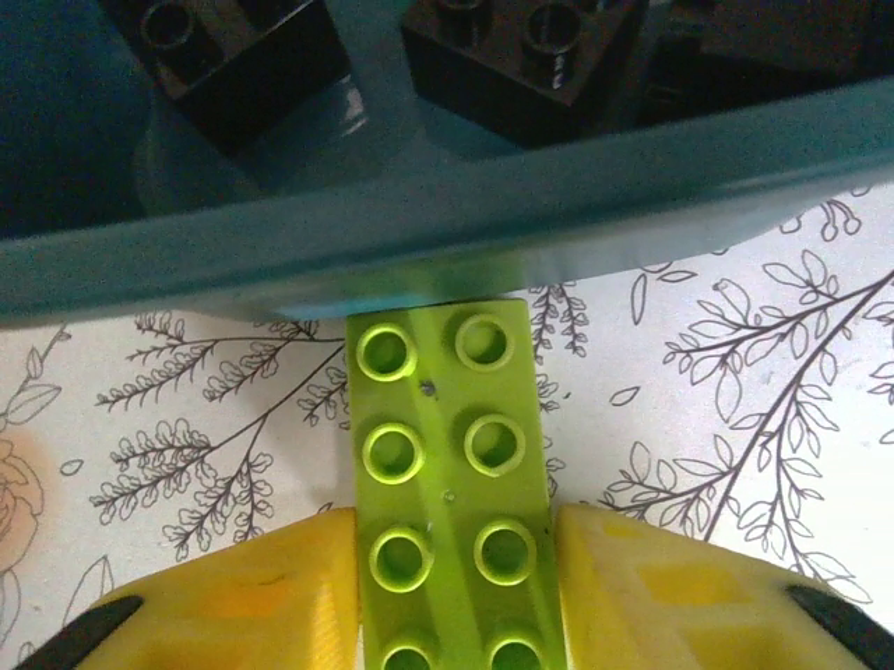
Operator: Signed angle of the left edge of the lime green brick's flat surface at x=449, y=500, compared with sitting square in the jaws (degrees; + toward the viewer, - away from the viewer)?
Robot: -1
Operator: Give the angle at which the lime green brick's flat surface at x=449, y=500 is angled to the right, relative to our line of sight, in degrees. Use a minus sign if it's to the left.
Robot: -3
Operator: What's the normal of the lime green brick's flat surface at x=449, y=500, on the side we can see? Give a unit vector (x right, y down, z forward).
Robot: (-0.05, -0.13, -0.99)
